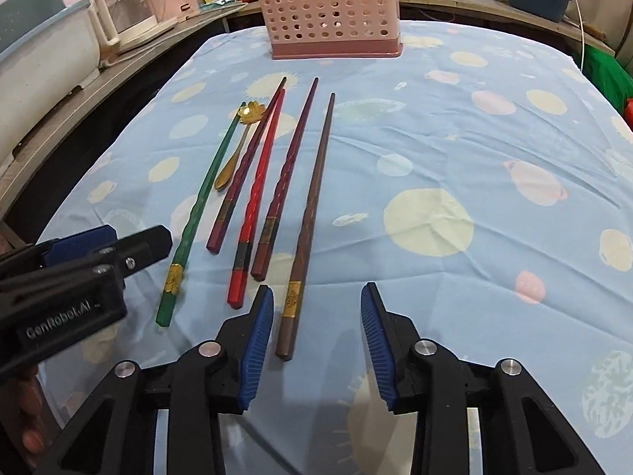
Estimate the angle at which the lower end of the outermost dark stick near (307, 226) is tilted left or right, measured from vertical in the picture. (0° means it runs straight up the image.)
Left by 11°.
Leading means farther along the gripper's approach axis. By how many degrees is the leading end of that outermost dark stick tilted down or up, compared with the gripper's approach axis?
Up by 37°.
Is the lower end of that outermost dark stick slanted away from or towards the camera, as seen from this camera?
Towards.
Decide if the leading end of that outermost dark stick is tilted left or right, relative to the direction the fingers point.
Right.
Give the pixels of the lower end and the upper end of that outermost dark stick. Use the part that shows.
(283, 360) and (333, 93)
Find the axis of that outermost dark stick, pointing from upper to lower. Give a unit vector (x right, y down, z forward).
[-0.13, 0.81, -0.58]
